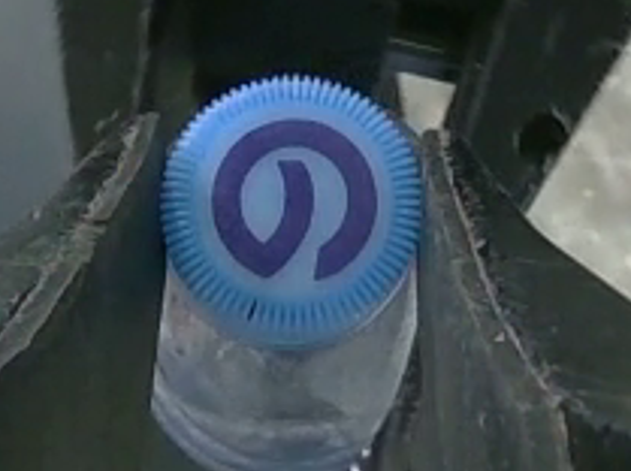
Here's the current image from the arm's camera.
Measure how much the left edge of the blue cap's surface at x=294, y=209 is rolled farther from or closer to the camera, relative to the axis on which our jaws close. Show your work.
Normal (right, down, forward): [0.00, -0.12, -0.99]
Line between the fingertips: [1.00, 0.00, -0.03]
Result: 1 deg closer to the camera.
